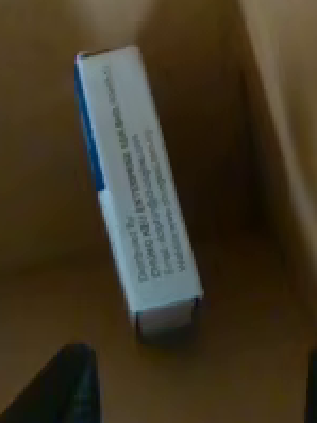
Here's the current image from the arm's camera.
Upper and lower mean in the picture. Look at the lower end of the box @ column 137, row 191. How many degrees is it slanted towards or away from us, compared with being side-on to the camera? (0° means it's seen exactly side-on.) Towards us by 20°
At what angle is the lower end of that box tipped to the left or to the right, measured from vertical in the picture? To the right by 14°
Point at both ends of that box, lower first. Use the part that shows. column 174, row 334 and column 102, row 51
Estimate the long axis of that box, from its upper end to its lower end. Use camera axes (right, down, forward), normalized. [0.25, 0.92, -0.30]
